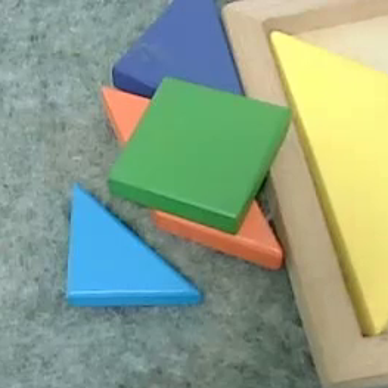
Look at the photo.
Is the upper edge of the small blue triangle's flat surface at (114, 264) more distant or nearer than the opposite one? more distant
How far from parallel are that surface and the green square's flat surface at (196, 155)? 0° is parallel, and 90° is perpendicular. 6 degrees
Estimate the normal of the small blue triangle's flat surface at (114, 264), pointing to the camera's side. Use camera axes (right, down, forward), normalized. x=0.06, y=-0.63, z=-0.77
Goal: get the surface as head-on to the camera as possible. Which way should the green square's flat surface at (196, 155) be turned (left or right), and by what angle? turn it left by 3 degrees
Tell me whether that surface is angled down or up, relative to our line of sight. up
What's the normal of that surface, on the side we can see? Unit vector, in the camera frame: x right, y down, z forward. x=0.04, y=-0.55, z=-0.84
